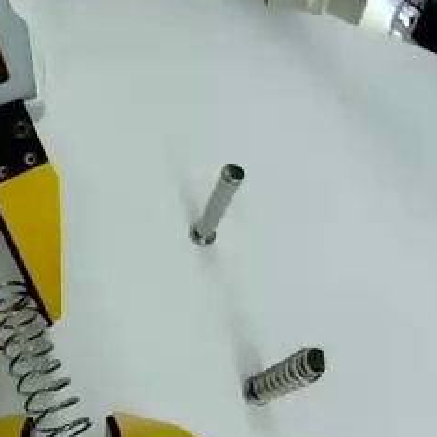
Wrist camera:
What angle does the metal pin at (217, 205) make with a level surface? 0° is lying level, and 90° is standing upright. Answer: 88 degrees
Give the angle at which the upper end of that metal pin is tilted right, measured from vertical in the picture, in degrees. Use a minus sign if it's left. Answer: 27
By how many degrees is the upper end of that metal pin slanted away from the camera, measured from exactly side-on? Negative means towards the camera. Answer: -49
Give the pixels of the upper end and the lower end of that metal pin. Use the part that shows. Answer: (237, 165) and (197, 244)
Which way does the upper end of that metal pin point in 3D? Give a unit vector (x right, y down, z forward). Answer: (0.32, -0.56, -0.77)
